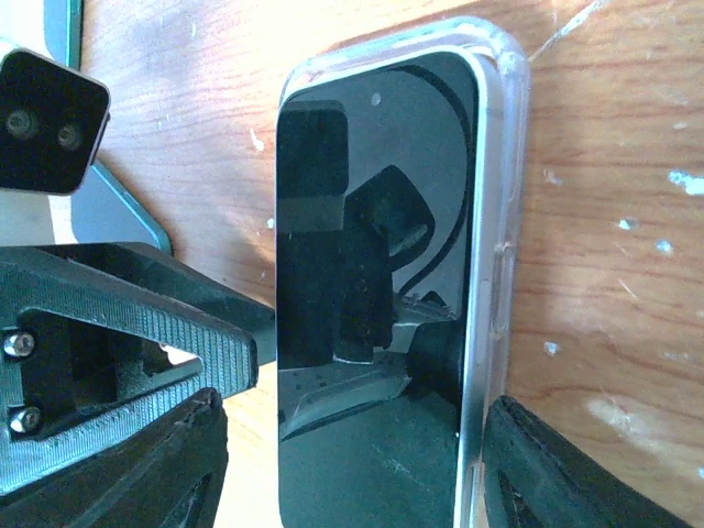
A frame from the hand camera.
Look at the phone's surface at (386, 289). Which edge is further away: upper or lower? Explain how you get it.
Normal (right, down, forward): x=-0.69, y=0.09, z=-0.72
Result: Lower

